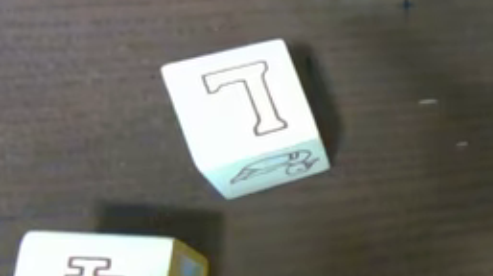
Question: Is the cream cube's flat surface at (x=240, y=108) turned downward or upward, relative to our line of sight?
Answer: Up

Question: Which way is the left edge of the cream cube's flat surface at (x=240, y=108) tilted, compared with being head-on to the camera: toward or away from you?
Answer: Away

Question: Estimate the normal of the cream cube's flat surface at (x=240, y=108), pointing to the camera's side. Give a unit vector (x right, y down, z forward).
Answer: (-0.19, -0.33, -0.93)

